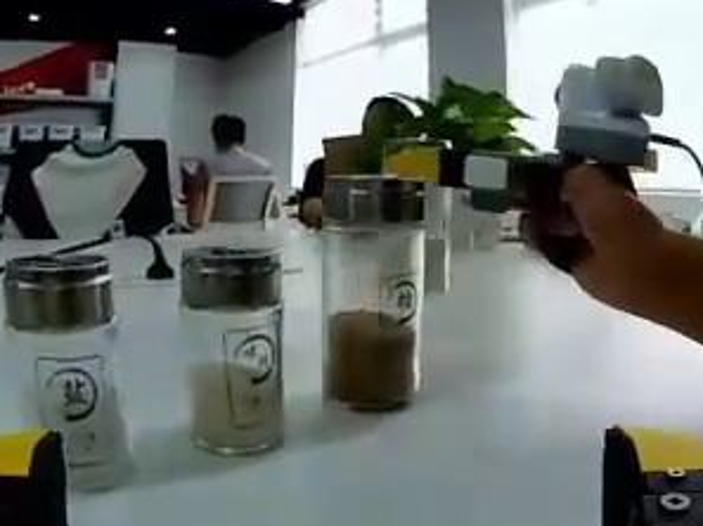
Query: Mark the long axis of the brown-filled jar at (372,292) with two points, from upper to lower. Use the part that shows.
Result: (370,176) and (373,408)
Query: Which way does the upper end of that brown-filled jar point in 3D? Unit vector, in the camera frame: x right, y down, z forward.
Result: x=-0.02, y=-0.99, z=-0.15
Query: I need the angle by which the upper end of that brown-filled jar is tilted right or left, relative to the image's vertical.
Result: left by 1°
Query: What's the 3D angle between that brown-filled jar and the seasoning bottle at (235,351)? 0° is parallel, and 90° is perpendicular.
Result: 5°
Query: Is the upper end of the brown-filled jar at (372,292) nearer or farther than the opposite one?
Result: nearer
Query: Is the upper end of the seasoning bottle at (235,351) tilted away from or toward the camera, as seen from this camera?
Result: toward
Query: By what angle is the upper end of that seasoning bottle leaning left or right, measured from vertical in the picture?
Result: 0°
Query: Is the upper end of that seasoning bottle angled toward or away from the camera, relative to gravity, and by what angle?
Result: away by 3°
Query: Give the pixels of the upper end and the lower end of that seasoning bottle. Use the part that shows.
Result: (236,247) and (236,454)
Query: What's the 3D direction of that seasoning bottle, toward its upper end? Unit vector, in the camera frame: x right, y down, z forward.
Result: x=0.04, y=-1.00, z=-0.08
